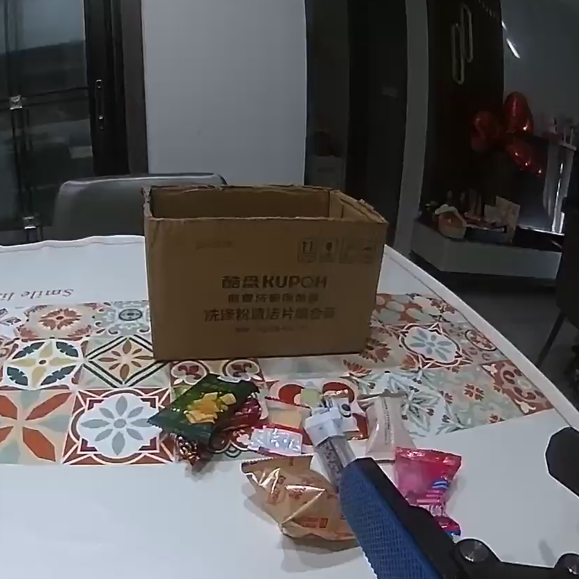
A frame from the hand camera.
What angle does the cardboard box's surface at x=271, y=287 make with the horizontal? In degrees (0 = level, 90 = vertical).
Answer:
88°
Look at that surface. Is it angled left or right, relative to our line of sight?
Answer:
right
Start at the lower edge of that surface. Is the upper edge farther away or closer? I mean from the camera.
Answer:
closer
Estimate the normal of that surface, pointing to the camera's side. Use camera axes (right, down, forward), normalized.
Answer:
x=0.26, y=0.45, z=-0.86
